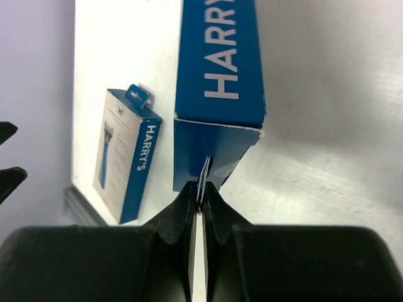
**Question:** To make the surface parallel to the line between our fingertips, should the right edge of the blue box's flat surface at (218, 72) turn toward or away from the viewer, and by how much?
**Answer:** turn it 4 degrees toward the viewer

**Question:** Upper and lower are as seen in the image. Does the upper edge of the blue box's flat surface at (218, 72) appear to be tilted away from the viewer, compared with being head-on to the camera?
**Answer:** yep

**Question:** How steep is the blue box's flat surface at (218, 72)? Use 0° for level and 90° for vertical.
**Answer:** 55 degrees

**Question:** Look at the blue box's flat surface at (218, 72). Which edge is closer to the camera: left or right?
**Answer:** left

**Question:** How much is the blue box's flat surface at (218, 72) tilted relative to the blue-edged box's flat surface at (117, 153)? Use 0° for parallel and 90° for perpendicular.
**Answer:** 55 degrees

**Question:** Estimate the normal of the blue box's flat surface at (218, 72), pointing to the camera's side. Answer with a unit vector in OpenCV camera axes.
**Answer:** x=0.08, y=-0.32, z=-0.94

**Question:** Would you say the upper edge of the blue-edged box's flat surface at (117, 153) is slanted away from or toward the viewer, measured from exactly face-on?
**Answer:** toward

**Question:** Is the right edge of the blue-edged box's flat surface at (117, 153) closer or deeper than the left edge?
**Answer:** closer

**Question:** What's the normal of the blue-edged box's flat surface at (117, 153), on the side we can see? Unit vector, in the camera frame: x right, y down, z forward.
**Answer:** x=-0.70, y=0.10, z=-0.70

